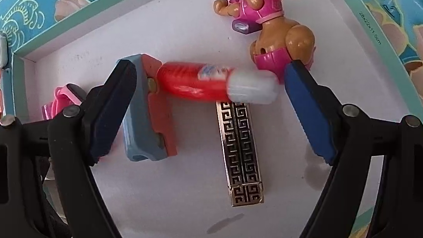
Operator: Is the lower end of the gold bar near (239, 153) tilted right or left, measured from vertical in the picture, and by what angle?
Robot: 9° right
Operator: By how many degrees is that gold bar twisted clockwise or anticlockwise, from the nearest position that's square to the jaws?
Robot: 11° anticlockwise
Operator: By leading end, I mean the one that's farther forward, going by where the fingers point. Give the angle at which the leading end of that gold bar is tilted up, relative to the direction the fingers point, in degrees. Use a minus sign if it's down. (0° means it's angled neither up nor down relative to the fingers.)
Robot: 45
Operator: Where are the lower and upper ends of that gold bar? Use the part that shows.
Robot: (247, 205) and (231, 99)
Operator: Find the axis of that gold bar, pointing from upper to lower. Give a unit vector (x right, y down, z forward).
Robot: (0.14, 0.99, -0.02)
